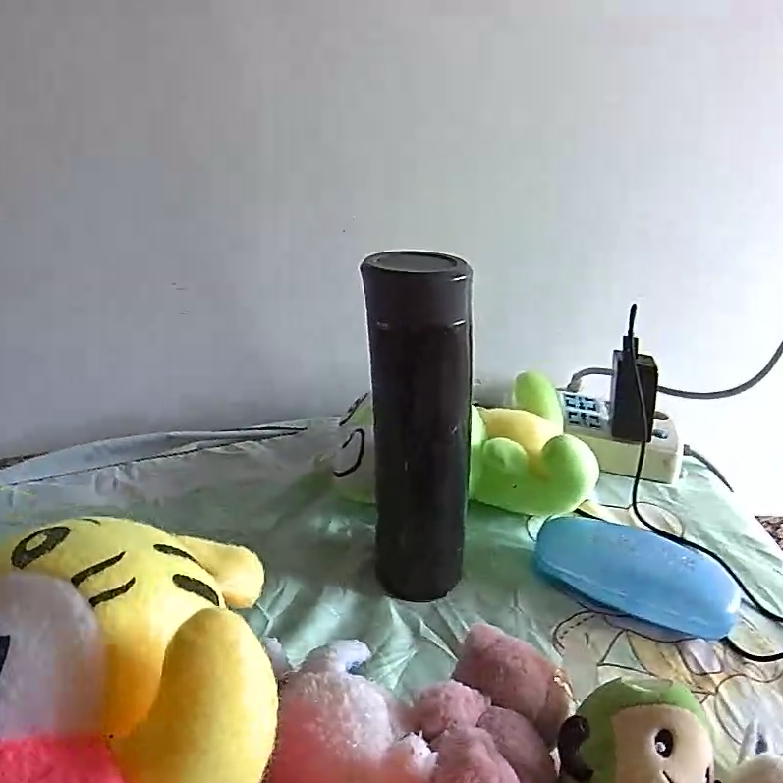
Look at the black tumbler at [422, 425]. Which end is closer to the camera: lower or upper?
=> upper
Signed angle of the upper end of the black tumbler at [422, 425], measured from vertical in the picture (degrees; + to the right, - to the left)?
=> -2
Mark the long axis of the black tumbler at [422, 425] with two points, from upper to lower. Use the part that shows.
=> [409, 251] and [419, 601]
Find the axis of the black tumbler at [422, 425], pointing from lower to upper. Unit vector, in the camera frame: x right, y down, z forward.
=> [-0.03, -0.93, -0.37]
